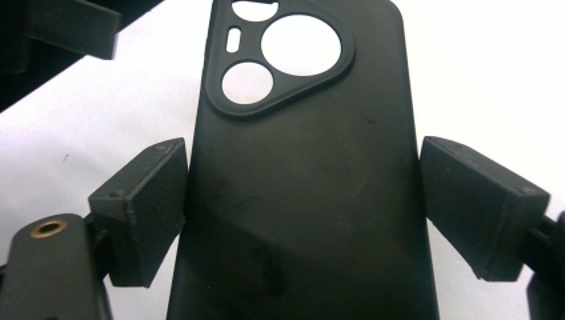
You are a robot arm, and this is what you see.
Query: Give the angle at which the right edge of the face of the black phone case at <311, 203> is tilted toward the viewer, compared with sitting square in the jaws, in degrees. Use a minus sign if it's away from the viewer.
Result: 3
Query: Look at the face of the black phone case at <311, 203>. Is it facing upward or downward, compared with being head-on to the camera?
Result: Up
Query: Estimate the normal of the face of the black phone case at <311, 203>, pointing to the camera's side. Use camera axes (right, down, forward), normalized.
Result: [-0.04, -0.31, -0.95]
